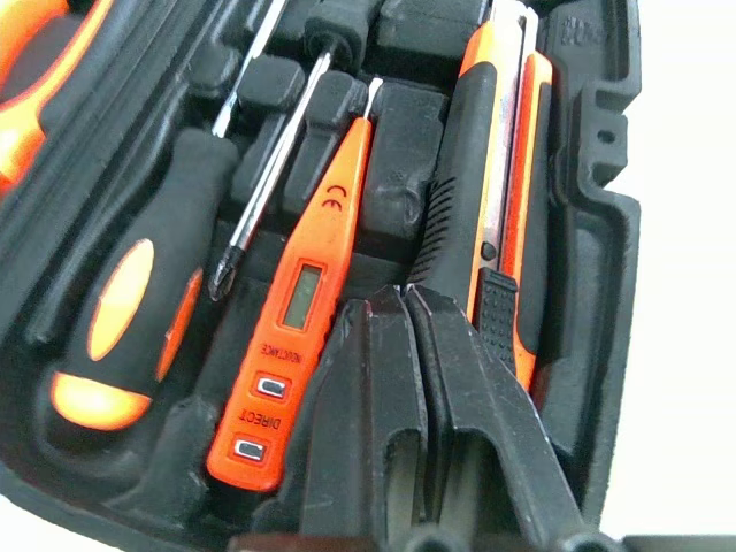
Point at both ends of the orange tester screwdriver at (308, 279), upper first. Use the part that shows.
(379, 79) and (235, 486)

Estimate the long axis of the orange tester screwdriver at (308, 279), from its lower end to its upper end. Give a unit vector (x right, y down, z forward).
x=0.26, y=-0.88, z=0.38

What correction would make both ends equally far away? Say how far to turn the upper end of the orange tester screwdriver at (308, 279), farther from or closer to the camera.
Turn it closer to the camera by 25 deg

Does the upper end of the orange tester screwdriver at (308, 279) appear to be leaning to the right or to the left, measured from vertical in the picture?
To the right

